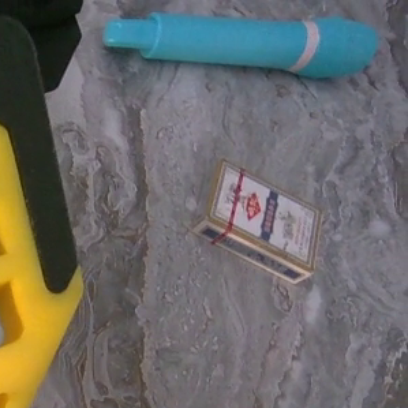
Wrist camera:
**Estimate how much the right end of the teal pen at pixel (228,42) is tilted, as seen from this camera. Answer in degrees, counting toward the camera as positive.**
-34

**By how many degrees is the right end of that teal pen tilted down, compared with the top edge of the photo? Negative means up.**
4

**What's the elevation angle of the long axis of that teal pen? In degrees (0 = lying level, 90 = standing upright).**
4 degrees

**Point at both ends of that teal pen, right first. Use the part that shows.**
(374,52) and (104,32)

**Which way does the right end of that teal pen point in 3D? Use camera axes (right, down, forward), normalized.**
(0.83, 0.05, 0.55)

